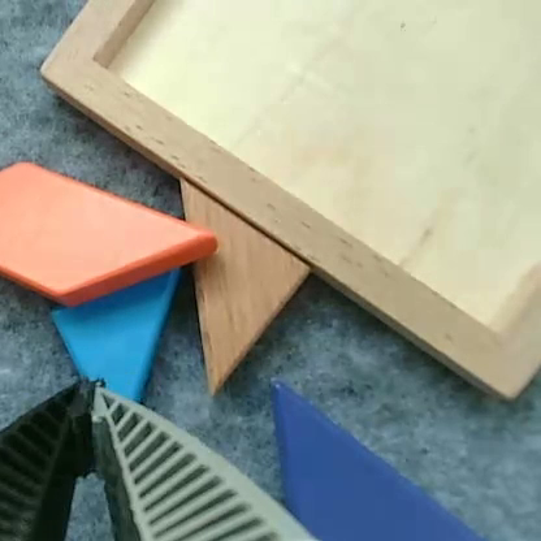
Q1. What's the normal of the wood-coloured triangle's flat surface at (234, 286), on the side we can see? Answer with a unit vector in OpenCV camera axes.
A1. [0.08, -0.15, -0.99]

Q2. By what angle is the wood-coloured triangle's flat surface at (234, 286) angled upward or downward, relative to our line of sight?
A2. up by 7 deg

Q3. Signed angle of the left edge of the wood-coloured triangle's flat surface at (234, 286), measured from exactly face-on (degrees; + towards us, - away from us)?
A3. 1

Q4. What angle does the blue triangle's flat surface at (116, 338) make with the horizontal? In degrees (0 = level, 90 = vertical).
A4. 3 deg

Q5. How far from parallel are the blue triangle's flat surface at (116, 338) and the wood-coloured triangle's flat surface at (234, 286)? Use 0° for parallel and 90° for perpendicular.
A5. 2 deg

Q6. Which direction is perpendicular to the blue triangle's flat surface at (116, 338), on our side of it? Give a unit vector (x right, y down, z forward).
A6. [0.05, -0.17, -0.98]

